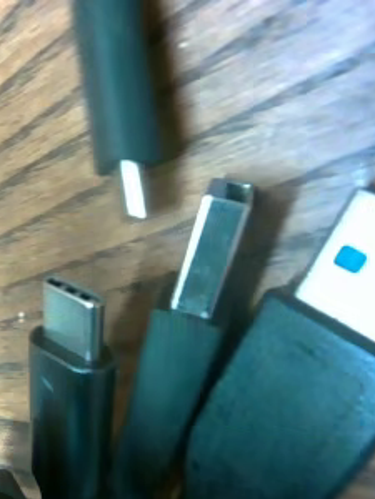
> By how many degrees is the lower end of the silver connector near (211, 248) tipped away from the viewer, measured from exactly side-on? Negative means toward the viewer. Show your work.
Ends: lower (189, 314); upper (232, 180)
Axis, upper to lower (right, down, forward): x=-0.27, y=0.96, z=0.12
Result: 6
